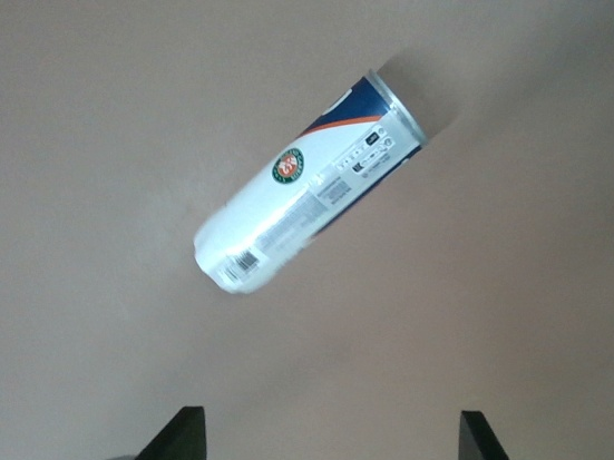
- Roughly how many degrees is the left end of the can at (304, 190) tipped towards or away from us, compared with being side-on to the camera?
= 15° away.
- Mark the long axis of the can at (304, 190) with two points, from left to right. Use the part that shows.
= (209, 277) and (401, 101)
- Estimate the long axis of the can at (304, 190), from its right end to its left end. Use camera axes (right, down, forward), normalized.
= (-0.72, 0.64, 0.29)
